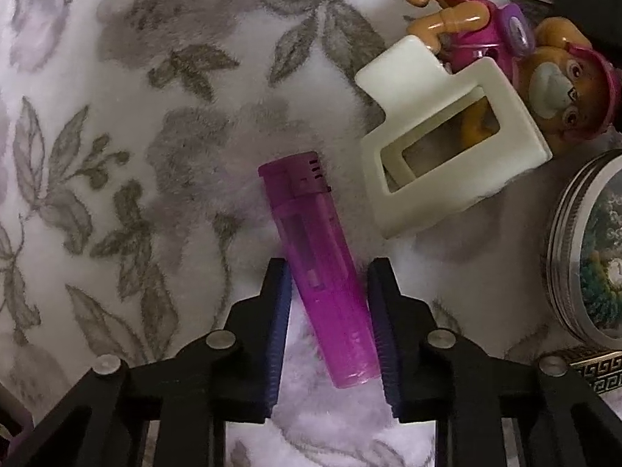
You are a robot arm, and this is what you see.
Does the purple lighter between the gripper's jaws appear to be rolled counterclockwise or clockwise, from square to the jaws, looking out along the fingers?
Counterclockwise

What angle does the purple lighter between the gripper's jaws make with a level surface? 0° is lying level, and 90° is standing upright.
1 deg

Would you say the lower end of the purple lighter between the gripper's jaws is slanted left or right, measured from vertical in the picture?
Right

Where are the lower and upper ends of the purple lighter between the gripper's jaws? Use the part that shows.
[361, 383] and [287, 156]

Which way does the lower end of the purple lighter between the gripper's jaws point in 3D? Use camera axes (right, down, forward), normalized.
(0.30, 0.95, 0.02)

